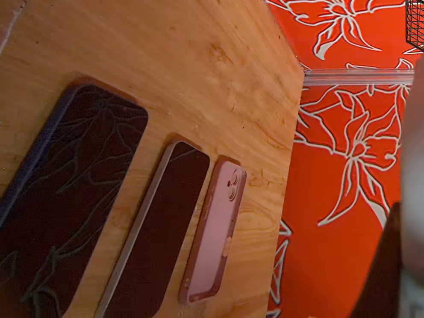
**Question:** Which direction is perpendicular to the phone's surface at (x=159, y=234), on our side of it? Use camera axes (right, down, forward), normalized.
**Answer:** [0.85, 0.07, -0.52]

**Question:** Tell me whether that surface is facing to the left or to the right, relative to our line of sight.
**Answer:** To the right.

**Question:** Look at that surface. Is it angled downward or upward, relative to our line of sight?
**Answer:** Downward.

